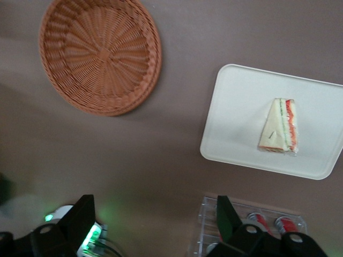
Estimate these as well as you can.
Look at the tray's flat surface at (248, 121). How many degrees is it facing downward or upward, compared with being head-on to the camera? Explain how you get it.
Normal (right, down, forward): x=-0.07, y=0.29, z=-0.95
Result: 16° down
